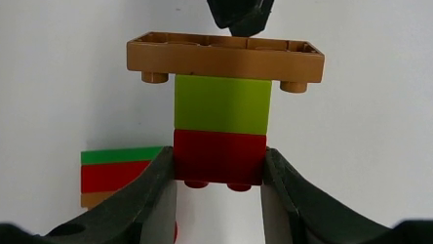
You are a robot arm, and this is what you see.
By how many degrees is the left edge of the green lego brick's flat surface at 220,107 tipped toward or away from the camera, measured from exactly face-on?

3 deg away

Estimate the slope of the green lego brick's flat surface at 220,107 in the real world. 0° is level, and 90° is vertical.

36 deg

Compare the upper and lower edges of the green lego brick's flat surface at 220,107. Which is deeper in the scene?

lower

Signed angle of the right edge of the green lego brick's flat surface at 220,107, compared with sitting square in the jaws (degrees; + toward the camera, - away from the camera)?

3

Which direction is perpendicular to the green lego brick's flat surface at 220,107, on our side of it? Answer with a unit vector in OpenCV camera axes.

[-0.06, 0.35, -0.93]

